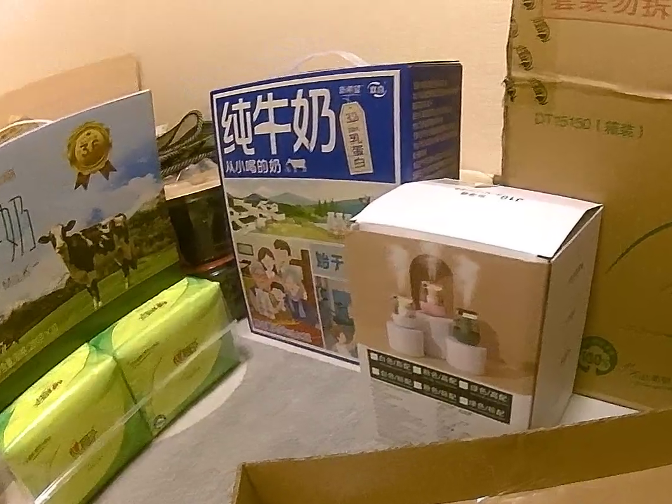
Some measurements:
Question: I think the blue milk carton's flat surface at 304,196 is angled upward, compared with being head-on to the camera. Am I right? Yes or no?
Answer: No.

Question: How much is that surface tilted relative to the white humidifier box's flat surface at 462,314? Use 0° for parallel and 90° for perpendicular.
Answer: 2 degrees.

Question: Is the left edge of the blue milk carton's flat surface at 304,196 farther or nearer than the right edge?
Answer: Farther.

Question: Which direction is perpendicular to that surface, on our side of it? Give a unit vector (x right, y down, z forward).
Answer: [-0.61, 0.35, -0.71]

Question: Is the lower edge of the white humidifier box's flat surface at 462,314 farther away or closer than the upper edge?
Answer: Farther away.

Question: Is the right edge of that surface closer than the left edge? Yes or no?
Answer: Yes.

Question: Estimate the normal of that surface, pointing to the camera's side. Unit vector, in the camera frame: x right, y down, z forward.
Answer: [-0.63, 0.35, -0.69]

